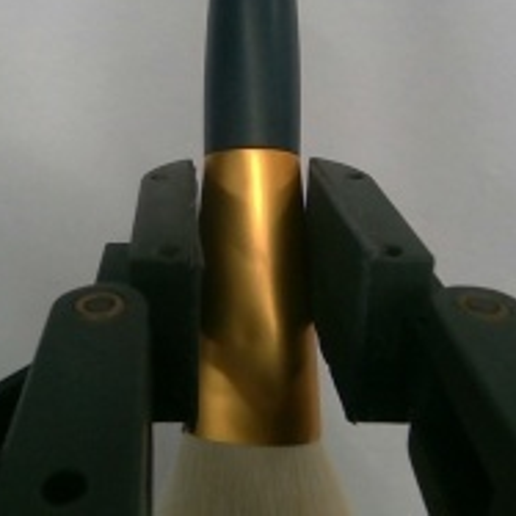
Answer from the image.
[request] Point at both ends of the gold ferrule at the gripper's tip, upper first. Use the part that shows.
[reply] column 248, row 151 and column 265, row 443
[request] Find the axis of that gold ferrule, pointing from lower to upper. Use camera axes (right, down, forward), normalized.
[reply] [-0.05, -0.99, 0.10]
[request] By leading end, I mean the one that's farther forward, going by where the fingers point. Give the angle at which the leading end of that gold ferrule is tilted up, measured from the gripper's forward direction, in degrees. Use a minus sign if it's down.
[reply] 59
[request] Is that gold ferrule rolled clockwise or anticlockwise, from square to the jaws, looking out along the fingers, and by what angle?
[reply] 3° anticlockwise
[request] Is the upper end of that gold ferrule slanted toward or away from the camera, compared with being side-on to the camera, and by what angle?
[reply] 3° away from the camera
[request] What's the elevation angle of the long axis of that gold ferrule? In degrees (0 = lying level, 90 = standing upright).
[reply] 4°
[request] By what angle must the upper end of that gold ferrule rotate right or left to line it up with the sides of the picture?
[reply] turn it 3° right
